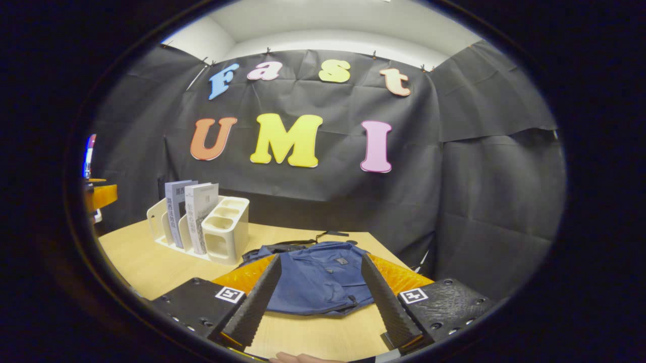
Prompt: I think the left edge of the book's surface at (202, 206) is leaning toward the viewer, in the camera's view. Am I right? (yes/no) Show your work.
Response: Normal (right, down, forward): x=0.97, y=0.10, z=0.22
Result: Yes

